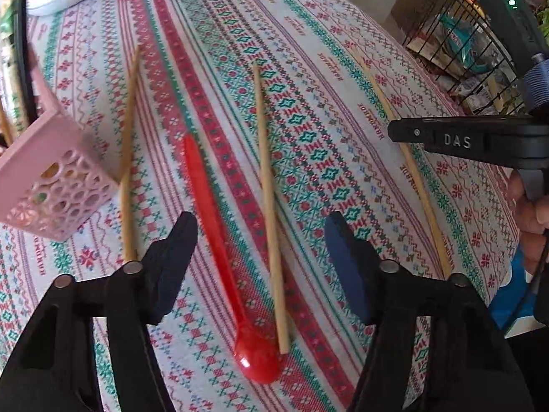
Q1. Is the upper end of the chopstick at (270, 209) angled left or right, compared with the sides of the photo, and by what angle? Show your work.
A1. Ends: upper (255, 61); lower (283, 354)
Result: 6 deg left

